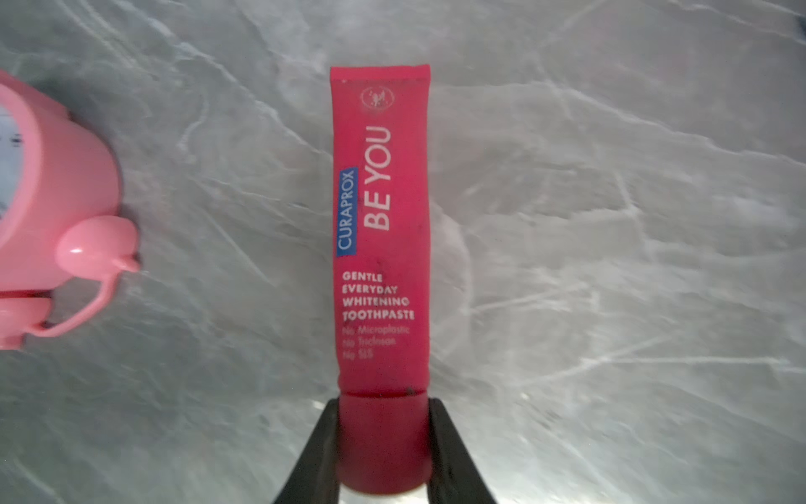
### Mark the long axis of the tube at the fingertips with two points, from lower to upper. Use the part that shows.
380,494 and 380,64

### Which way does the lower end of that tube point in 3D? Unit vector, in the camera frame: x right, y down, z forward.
x=0.02, y=0.98, z=-0.19

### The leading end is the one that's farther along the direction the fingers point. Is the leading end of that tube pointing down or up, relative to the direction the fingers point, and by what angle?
Up by 52 deg.

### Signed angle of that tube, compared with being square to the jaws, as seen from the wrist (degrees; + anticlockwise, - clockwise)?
0

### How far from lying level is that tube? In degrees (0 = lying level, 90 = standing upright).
1 deg.

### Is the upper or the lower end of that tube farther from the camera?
Upper.

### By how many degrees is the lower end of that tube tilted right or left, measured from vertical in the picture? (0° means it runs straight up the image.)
0 deg.

